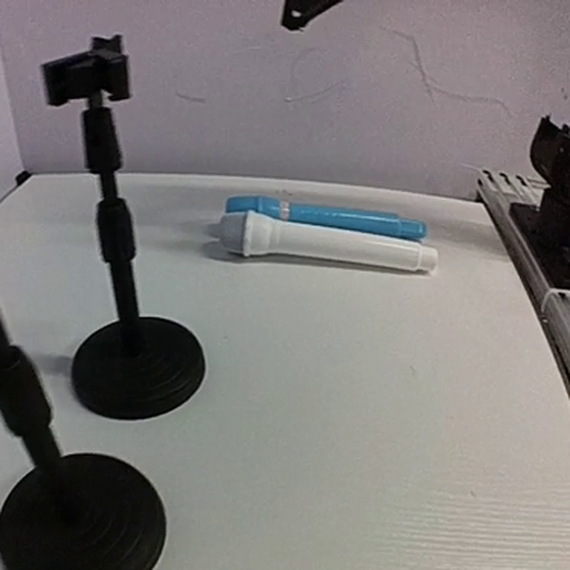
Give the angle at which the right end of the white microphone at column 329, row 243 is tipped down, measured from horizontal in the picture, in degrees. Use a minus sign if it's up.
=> 8
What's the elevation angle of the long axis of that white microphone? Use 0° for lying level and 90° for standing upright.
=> 4 degrees.
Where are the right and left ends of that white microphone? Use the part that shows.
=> column 437, row 260 and column 220, row 230
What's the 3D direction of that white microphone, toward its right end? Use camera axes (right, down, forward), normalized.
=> x=0.99, y=0.13, z=0.01
